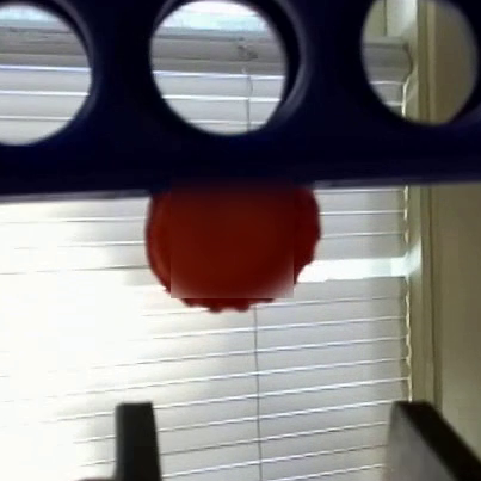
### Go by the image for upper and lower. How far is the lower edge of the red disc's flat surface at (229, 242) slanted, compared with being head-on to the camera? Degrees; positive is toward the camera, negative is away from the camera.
-10

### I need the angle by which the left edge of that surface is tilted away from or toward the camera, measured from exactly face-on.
10° toward

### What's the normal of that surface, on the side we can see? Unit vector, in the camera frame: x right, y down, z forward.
x=0.18, y=0.16, z=-0.97

